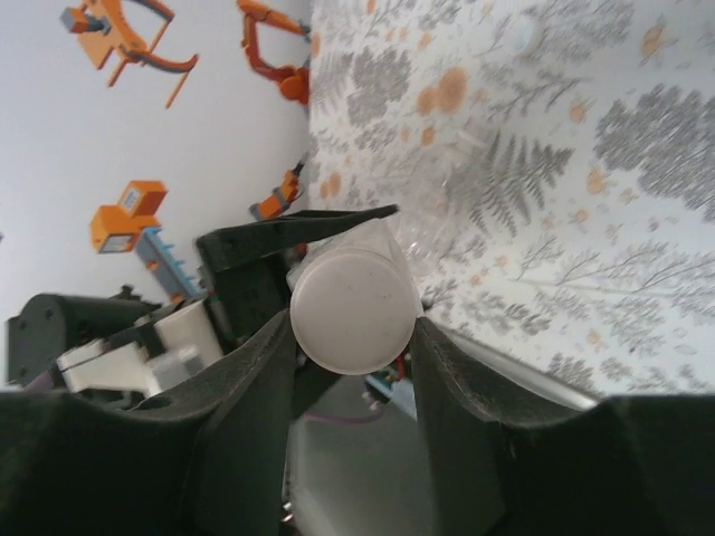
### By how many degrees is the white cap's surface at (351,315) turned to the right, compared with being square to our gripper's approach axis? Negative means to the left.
-2

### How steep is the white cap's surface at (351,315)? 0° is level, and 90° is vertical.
58°

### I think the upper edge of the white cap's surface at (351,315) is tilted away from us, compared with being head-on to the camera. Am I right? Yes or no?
no

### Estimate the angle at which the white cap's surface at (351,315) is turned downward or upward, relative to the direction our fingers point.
40° up

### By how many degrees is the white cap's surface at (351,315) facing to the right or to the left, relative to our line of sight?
3° left

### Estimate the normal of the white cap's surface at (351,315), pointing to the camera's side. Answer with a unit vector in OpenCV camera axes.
(-0.03, 0.17, -0.98)

